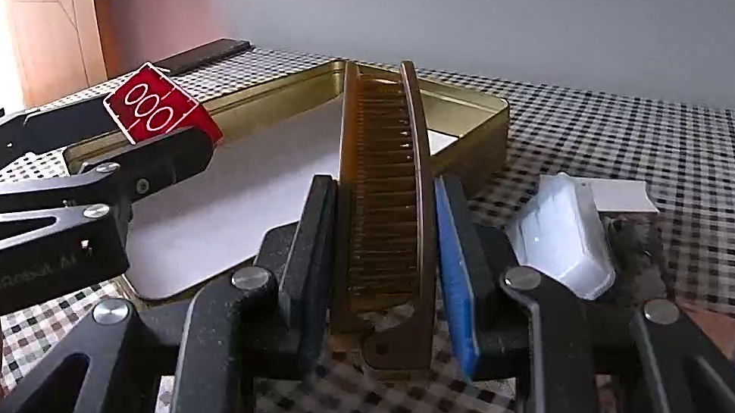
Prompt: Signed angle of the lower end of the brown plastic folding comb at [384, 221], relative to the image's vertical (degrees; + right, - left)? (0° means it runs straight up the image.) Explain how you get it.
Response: Ends: lower [386, 379]; upper [383, 61]
Result: 1

